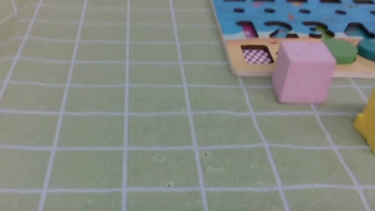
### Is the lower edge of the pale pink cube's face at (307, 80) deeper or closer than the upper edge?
deeper

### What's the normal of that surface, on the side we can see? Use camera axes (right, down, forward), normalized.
[0.06, 0.56, -0.83]

